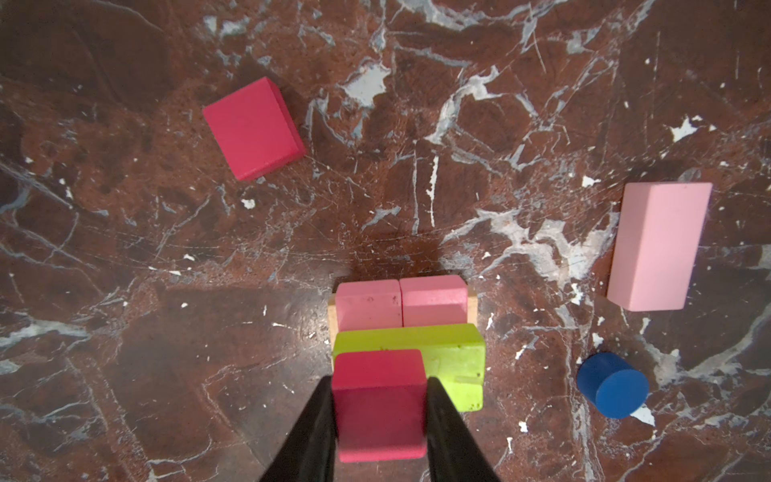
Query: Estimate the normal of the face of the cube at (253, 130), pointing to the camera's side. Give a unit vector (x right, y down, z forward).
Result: x=0.04, y=0.24, z=-0.97
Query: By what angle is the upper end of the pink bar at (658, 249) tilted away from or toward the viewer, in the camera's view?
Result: 12° toward
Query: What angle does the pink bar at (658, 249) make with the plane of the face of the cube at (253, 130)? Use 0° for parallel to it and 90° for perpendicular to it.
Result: 0°
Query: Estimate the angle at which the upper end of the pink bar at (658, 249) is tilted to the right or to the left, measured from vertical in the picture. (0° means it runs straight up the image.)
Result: 13° right
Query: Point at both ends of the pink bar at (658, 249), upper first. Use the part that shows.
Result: (674, 181) and (643, 314)
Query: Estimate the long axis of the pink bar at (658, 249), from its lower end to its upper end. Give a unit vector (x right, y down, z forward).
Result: x=0.00, y=-0.97, z=-0.25
